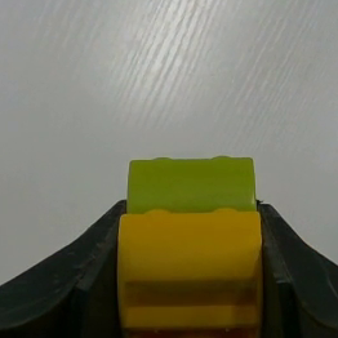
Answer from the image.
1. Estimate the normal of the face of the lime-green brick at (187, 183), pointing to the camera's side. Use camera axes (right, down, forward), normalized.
x=-0.07, y=-0.49, z=-0.87
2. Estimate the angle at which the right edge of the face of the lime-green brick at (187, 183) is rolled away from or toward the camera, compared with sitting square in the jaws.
1° away.
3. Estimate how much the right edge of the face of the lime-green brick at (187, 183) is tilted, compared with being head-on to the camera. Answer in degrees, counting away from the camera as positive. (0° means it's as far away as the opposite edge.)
-3
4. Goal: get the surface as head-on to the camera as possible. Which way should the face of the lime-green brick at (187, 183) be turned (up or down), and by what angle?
Turn it 28° down.
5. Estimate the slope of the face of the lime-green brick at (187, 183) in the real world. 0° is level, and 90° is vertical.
33°.
